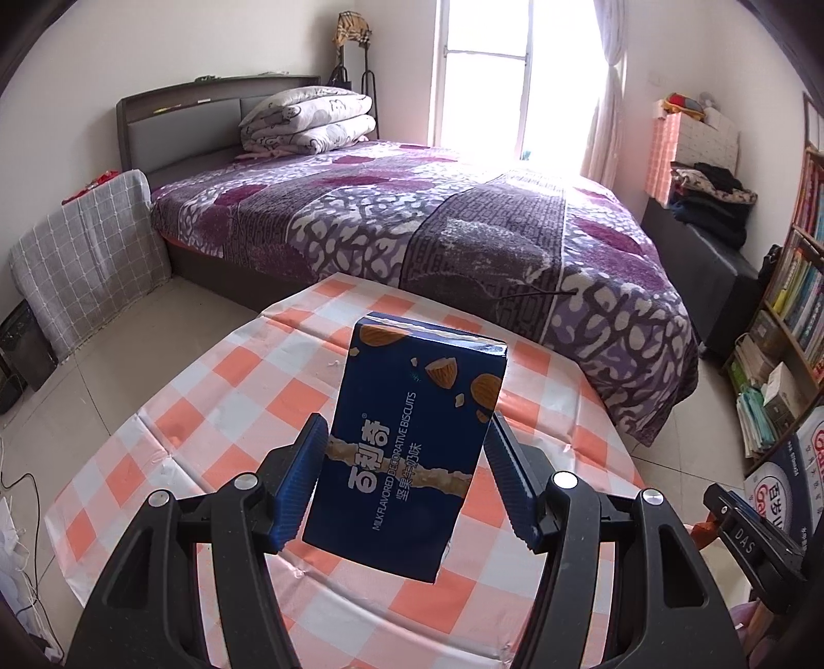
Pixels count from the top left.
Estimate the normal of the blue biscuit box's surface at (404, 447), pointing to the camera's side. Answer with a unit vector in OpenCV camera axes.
(-0.11, -0.12, -0.99)
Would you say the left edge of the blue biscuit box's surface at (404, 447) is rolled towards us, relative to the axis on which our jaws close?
No
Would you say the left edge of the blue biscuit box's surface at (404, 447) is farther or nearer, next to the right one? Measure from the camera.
Farther
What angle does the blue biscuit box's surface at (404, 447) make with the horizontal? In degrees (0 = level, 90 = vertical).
42°
